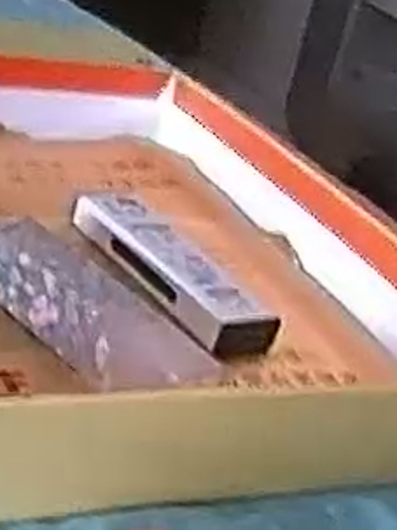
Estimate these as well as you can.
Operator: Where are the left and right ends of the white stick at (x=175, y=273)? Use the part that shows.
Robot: (x=81, y=195) and (x=267, y=354)
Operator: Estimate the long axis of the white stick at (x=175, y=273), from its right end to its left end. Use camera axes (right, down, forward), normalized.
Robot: (-0.63, -0.52, 0.58)
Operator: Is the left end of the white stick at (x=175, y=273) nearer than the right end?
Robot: No.
